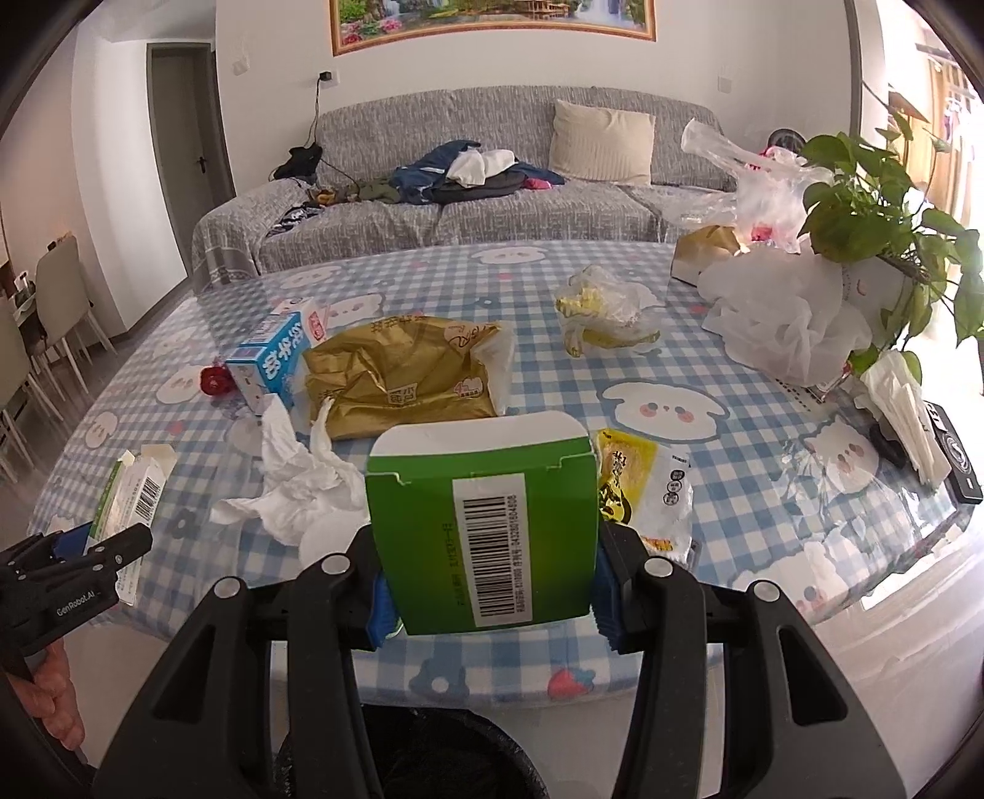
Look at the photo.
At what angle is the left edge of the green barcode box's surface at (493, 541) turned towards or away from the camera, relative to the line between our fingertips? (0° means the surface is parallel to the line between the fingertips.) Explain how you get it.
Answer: Normal (right, down, forward): [0.07, 0.17, -0.98]
Line between the fingertips: [1.00, 0.00, -0.02]
Result: Towards by 5 degrees
